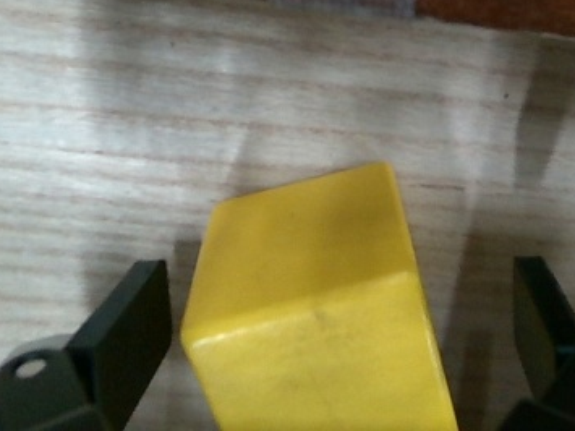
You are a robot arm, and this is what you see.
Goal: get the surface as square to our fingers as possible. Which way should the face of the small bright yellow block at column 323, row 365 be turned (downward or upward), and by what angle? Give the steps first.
Normal (right, down, forward): (-0.04, 0.53, -0.85)
Fingers: (0.13, -0.37, 0.92)
Result: turn it 10° up
